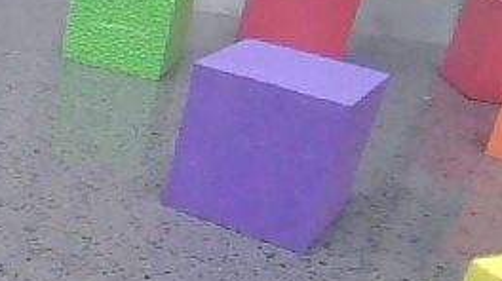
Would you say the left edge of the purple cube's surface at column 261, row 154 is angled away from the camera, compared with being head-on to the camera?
Yes
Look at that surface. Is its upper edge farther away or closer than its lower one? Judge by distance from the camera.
Closer
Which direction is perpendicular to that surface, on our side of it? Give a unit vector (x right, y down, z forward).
x=-0.33, y=0.23, z=-0.91
